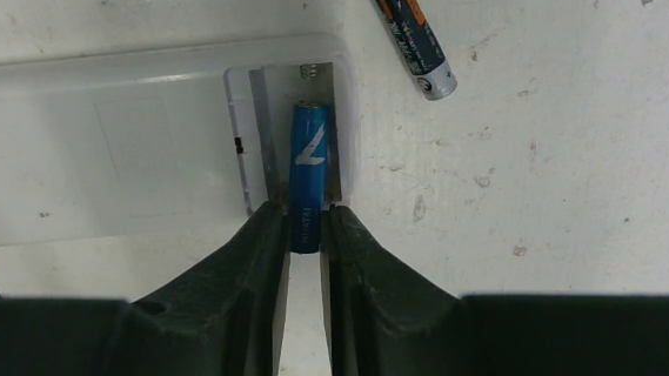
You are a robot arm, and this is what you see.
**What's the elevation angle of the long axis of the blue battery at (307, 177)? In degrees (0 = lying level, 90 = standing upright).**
13 degrees

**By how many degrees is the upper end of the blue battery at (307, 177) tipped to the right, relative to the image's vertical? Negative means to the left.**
4

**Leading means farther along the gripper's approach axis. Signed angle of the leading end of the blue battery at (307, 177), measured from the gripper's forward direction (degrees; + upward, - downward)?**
57

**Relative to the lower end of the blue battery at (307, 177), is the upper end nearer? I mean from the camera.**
yes

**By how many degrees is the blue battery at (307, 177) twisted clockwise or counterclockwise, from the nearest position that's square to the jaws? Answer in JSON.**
{"direction": "CW", "degrees": 4}

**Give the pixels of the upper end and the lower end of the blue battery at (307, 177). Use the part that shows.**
(312, 103) and (302, 252)

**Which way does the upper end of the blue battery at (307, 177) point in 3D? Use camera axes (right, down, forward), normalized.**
x=0.08, y=-0.93, z=-0.36

